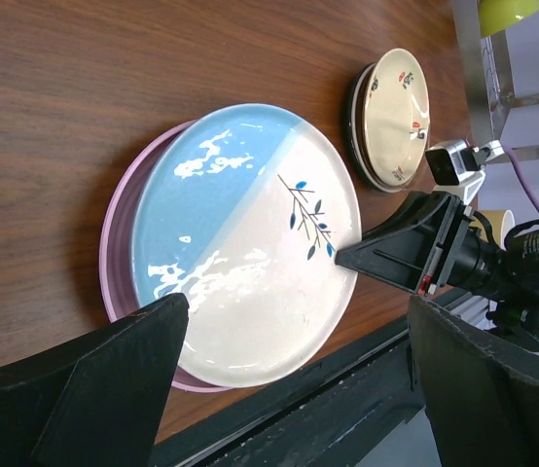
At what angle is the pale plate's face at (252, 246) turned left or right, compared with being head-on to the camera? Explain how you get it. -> Normal (right, down, forward): x=0.68, y=0.03, z=-0.74
Result: right by 40 degrees
